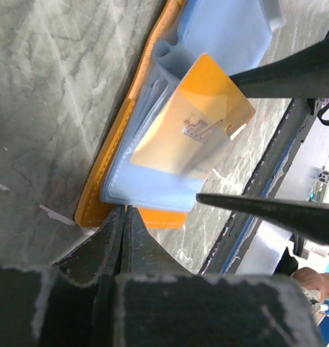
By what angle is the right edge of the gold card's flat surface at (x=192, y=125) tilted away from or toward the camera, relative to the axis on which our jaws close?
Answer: Away by 38 degrees.
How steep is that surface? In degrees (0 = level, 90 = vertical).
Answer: 14 degrees.
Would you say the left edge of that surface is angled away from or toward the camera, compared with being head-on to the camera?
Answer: Toward.
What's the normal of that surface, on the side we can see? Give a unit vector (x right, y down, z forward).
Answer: x=0.66, y=0.55, z=-0.51
